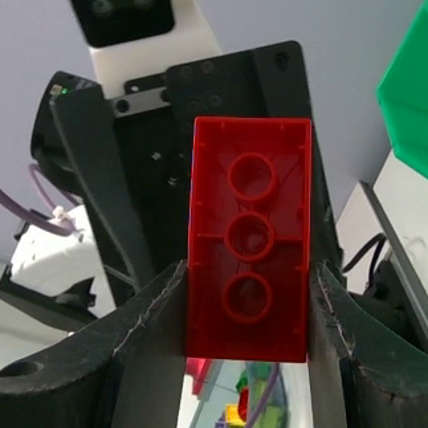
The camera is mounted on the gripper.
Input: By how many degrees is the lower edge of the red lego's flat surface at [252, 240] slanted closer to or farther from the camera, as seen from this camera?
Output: 5 degrees closer to the camera.
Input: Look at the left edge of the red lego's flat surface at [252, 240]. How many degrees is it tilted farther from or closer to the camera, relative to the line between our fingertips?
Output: 0 degrees.
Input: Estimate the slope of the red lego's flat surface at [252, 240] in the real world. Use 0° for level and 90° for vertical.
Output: 76 degrees.
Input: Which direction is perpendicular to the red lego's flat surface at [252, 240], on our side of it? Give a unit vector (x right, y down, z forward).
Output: [-0.12, -0.13, -0.98]
